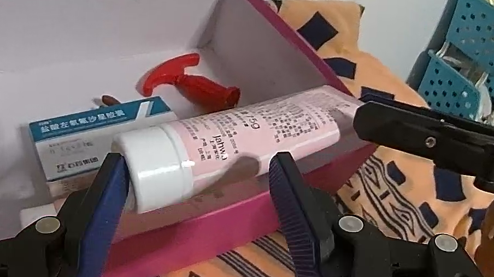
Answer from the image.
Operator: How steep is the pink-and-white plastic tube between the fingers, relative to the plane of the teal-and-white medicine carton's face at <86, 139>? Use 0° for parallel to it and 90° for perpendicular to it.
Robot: 1°.
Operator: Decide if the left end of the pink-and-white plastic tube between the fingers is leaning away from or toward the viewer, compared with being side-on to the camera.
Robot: Toward the viewer.
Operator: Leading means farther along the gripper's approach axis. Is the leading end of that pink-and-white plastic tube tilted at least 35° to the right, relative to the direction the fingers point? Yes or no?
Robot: Yes.
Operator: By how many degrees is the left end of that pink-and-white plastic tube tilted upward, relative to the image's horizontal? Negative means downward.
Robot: -18
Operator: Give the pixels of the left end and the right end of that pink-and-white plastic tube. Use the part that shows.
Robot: <121, 177> and <358, 100>
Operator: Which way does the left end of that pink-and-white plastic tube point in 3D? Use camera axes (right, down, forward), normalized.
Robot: [-0.77, 0.24, -0.59]
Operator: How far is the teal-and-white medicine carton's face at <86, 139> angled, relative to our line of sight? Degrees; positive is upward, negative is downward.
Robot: 47
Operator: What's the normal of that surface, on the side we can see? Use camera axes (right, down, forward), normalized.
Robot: [0.26, -0.74, -0.62]
